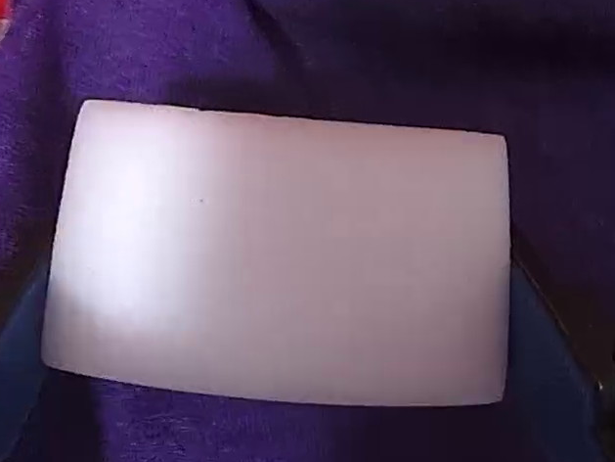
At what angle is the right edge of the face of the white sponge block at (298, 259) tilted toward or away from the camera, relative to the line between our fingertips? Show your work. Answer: Normal (right, down, forward): (0.07, -0.13, -0.99)
Line between the fingertips: (1.00, 0.00, 0.06)
Result: away from the camera by 1 deg
